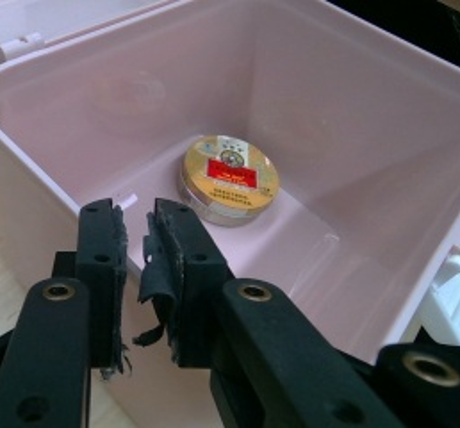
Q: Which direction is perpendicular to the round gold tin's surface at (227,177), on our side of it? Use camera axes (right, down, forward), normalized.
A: x=0.36, y=-0.55, z=-0.75
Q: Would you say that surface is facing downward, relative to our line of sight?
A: No.
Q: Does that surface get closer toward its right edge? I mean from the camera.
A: No.
